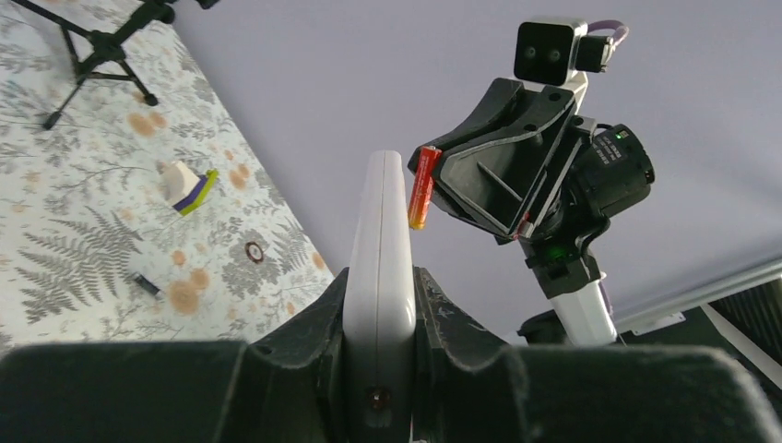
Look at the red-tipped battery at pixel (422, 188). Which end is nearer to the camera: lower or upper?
Upper
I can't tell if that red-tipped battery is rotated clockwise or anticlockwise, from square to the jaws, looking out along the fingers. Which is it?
Clockwise
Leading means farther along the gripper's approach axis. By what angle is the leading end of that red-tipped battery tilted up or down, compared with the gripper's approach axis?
Up by 57 degrees
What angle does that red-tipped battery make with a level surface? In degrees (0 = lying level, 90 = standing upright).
39 degrees
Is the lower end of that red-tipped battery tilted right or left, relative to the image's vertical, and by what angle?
Left by 10 degrees
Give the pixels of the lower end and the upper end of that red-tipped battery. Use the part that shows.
(415, 229) and (429, 145)
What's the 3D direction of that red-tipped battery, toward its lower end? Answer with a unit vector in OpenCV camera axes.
x=-0.15, y=0.95, z=0.28
